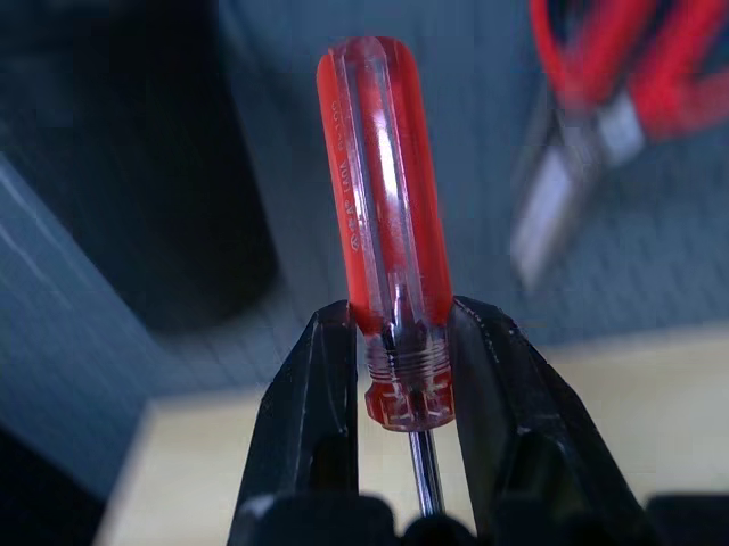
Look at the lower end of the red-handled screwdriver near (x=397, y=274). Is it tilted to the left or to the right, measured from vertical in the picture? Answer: right
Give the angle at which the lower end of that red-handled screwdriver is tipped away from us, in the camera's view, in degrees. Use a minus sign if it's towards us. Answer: 2
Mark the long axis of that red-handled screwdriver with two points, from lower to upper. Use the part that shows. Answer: (x=434, y=513) and (x=360, y=37)
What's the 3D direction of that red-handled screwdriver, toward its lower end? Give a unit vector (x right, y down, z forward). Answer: x=0.16, y=0.99, z=0.01
